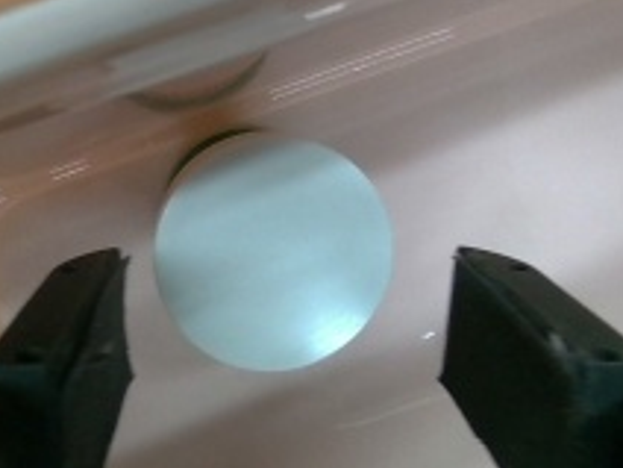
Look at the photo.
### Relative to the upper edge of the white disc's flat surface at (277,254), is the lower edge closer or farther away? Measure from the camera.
farther away

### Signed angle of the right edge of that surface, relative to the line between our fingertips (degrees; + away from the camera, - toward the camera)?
4

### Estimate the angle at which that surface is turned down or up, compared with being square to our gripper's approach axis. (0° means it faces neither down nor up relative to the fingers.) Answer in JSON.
{"direction": "up", "degrees": 7}

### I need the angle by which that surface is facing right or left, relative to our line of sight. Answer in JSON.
{"direction": "right", "degrees": 8}

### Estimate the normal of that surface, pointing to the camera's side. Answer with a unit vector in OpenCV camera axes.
(0.20, 0.14, -0.97)

